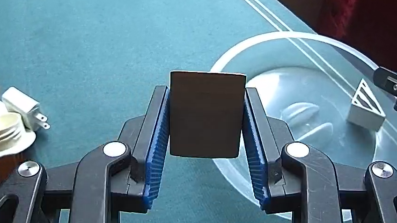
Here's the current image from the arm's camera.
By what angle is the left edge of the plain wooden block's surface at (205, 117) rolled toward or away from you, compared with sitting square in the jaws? Away from me by 3°
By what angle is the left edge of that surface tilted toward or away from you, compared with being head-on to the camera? Away from me by 2°
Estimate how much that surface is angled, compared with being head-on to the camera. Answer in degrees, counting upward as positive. -24
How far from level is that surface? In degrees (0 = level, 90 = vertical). 56°
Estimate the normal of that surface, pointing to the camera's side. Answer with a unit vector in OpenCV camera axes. x=-0.06, y=0.39, z=-0.92
